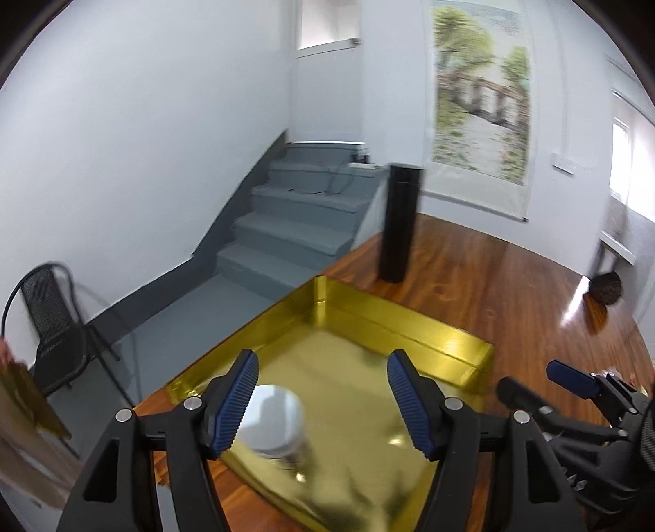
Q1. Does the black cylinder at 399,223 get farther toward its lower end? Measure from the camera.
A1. Yes.

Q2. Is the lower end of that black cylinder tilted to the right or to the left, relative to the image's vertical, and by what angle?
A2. 8 deg left.

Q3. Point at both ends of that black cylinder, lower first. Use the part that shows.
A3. 389,282 and 405,164

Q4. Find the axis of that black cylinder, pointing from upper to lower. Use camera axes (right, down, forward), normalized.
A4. x=-0.02, y=0.88, z=0.48

